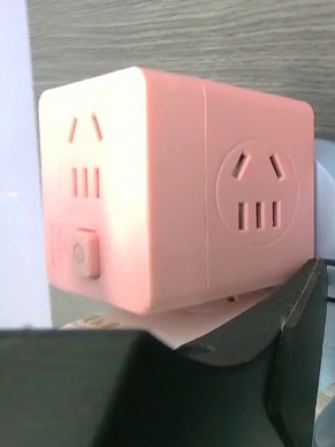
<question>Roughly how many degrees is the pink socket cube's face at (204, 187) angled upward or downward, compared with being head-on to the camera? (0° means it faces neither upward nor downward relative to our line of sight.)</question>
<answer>Downward by 1 deg.</answer>
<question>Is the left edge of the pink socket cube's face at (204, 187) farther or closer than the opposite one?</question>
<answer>Closer.</answer>
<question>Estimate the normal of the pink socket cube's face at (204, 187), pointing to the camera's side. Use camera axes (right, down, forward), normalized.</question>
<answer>x=0.49, y=0.07, z=-0.87</answer>
